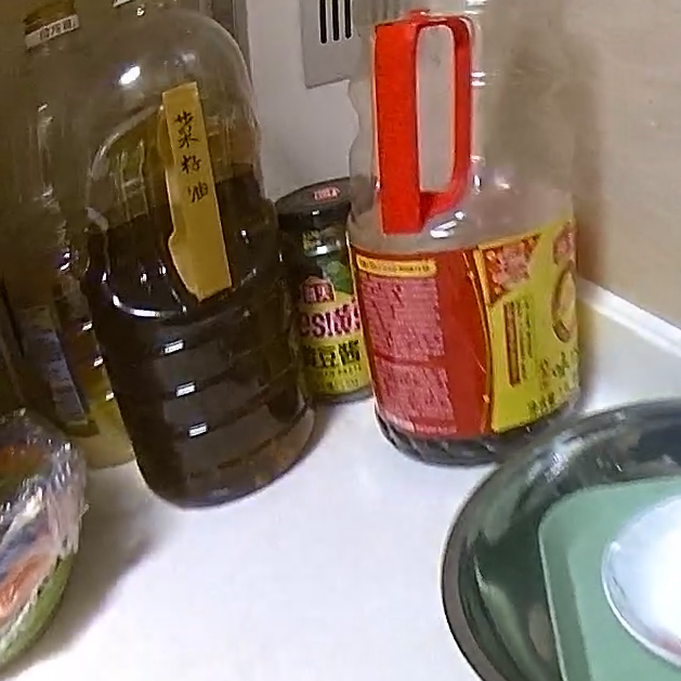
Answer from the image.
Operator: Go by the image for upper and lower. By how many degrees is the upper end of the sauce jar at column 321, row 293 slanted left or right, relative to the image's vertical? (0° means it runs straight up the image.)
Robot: left by 7°
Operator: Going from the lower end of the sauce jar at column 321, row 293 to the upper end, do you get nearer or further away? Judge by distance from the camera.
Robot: nearer
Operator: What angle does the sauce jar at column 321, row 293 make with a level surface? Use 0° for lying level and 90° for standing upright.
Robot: 85°
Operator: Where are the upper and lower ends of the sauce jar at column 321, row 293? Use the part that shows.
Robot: column 310, row 183 and column 338, row 404
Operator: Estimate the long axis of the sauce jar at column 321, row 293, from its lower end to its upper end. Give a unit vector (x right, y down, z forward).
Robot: [-0.18, -0.92, -0.34]
